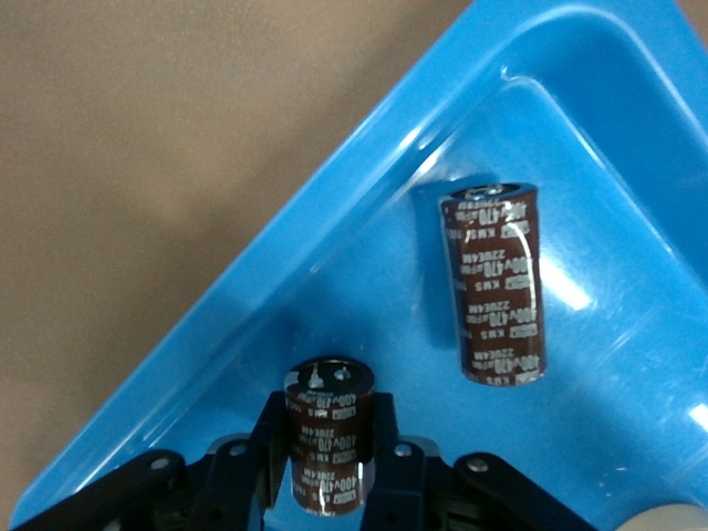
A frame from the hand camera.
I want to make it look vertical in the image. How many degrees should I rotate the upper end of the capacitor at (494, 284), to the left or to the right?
Turn it to the right by 6°.

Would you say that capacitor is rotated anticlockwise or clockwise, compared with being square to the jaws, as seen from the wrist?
Anticlockwise.

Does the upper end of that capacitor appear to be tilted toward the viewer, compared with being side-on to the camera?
Yes.

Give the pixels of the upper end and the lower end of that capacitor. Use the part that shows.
(483, 185) and (505, 385)

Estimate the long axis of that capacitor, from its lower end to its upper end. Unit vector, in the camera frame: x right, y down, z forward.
[-0.21, -0.93, -0.30]

